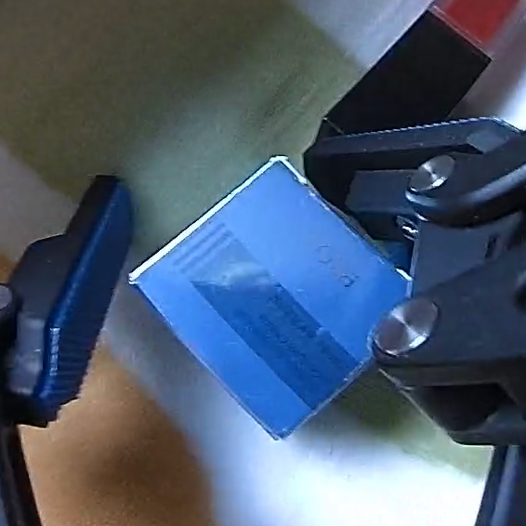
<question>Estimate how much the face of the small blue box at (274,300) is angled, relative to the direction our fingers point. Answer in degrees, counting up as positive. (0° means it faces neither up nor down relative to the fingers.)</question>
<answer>42</answer>
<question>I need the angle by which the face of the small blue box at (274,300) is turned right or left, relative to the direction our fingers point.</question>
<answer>Left by 3°.</answer>
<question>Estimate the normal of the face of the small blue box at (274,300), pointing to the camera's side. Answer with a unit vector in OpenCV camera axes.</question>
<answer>[-0.02, -0.09, -1.00]</answer>
